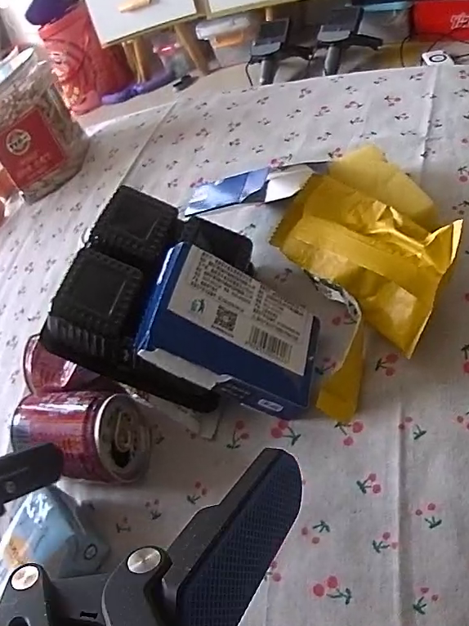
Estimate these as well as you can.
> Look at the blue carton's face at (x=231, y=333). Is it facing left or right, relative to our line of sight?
right
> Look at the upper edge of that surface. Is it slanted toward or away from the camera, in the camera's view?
away
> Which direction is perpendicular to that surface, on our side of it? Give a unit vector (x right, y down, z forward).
x=0.43, y=-0.40, z=-0.81
